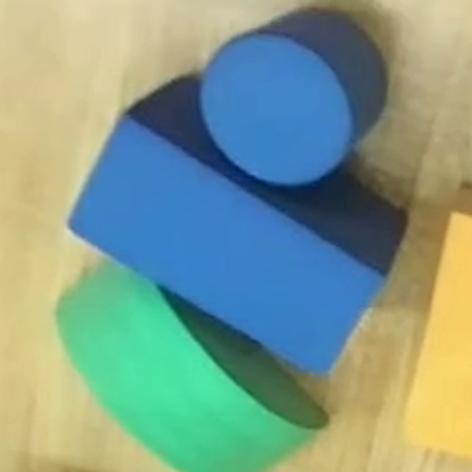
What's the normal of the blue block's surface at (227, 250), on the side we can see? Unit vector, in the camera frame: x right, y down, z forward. (-0.23, 0.25, -0.94)
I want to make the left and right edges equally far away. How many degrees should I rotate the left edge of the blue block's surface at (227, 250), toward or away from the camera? turn it toward the camera by 14 degrees
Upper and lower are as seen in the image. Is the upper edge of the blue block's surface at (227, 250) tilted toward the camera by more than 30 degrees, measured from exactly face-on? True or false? false
